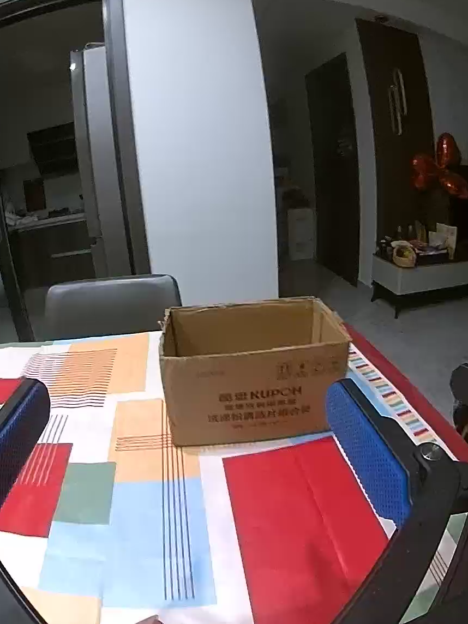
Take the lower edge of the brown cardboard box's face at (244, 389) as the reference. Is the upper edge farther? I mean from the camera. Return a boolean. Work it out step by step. Normal (right, down, forward): [0.09, 0.42, -0.90]
Result: False
